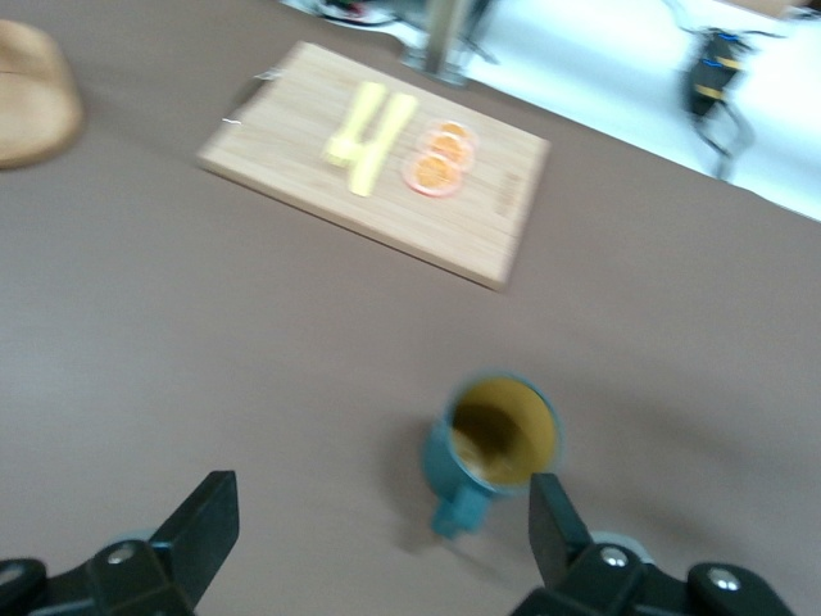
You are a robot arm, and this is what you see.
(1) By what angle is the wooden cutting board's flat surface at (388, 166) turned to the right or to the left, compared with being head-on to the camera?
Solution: Right by 12 degrees
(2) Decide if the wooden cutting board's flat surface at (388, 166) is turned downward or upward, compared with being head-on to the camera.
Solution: Up
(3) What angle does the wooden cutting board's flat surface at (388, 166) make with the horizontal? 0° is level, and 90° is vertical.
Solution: 1 degree
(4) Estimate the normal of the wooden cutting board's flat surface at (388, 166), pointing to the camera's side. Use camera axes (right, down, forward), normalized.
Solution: [0.18, -0.49, -0.85]
